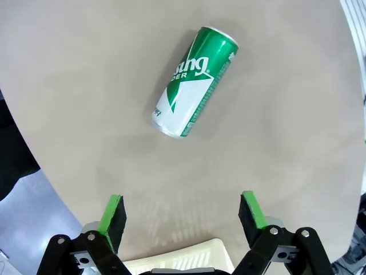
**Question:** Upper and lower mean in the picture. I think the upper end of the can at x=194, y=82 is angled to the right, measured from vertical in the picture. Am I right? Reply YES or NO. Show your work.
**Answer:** Ends: upper x=222, y=31; lower x=166, y=134
Result: YES

